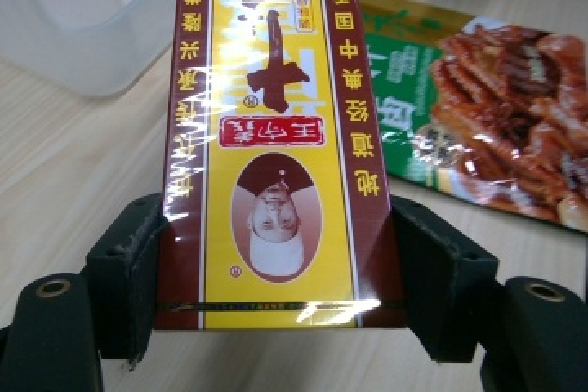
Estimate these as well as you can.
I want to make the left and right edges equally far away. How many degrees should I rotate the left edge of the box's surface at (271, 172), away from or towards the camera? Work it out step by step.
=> Normal (right, down, forward): x=0.14, y=-0.32, z=-0.94
Result: turn it away from the camera by 5 degrees
